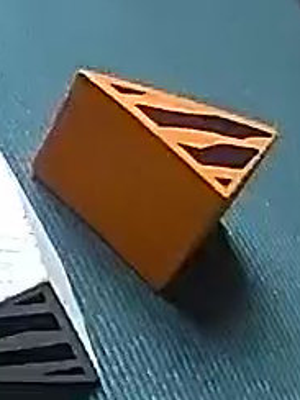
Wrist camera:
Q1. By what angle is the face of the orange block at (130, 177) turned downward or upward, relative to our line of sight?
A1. 25 degrees down

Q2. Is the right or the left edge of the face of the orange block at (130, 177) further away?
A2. left

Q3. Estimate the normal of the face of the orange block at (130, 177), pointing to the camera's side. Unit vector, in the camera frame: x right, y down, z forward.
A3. x=-0.41, y=0.40, z=-0.82

